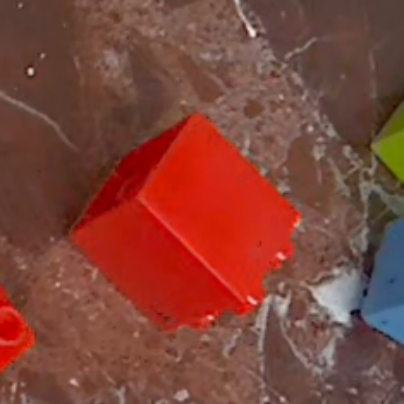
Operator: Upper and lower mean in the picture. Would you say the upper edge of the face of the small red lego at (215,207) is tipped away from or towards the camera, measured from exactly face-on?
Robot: away from the camera
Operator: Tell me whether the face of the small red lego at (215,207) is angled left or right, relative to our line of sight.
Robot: right
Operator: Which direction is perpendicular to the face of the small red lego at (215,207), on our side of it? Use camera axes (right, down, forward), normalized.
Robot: [0.63, -0.30, -0.72]
